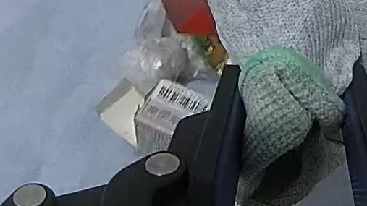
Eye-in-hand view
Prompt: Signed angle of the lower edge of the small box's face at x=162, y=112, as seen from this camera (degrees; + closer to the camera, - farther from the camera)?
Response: 36

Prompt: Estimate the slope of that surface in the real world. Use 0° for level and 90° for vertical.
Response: 7 degrees

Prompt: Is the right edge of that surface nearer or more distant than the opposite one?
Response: Nearer

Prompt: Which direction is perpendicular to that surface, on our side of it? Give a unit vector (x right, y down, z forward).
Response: (-0.16, -0.60, -0.79)

